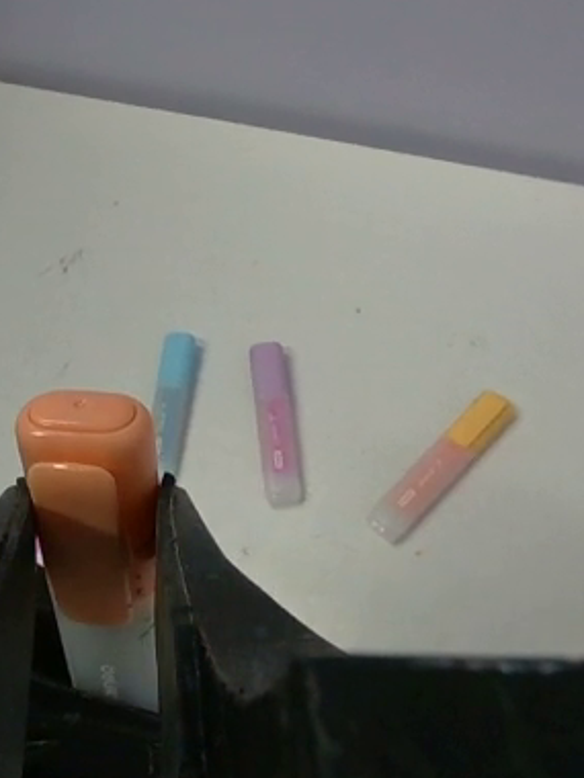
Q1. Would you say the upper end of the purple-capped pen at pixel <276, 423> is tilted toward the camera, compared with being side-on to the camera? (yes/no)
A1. no

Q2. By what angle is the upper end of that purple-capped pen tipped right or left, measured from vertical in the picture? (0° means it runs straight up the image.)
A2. left by 8 deg

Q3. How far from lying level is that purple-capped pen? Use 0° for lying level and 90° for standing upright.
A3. 4 deg

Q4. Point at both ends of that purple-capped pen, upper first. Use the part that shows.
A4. <265, 342> and <287, 505>

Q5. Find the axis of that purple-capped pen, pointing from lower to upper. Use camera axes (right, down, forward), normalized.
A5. (-0.13, -0.91, 0.39)

